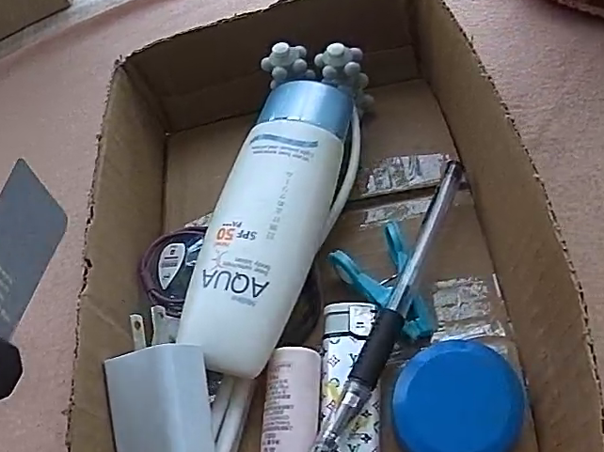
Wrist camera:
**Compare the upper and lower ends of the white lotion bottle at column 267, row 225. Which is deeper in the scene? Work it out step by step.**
Ends: lower column 212, row 370; upper column 321, row 81
Axis, upper to lower (right, down, forward): [-0.29, 0.83, -0.47]
Result: upper

